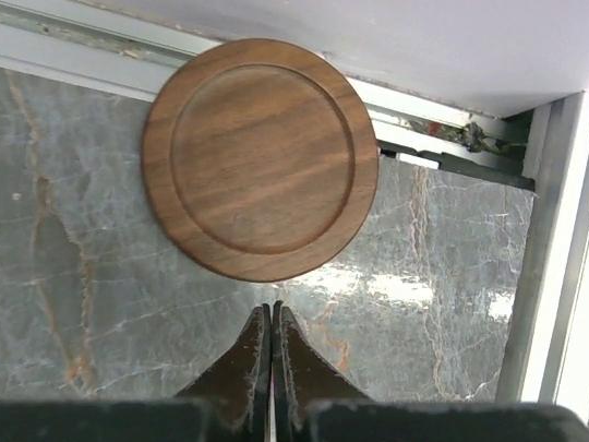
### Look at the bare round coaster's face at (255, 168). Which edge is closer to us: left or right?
the left edge

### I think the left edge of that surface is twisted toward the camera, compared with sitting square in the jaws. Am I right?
yes

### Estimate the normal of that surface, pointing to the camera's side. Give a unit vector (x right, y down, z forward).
x=0.23, y=-0.02, z=-0.97

